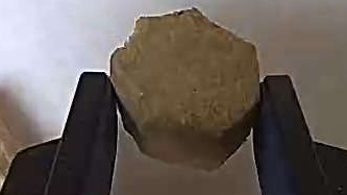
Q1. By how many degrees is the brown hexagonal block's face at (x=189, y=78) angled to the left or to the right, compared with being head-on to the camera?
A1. 4° to the right.

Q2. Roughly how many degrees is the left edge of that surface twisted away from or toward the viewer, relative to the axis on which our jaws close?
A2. 2° toward the viewer.

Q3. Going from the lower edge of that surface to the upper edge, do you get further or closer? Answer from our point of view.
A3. Further.

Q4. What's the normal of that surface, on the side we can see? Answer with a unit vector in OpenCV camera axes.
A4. [0.04, -0.36, -0.93]

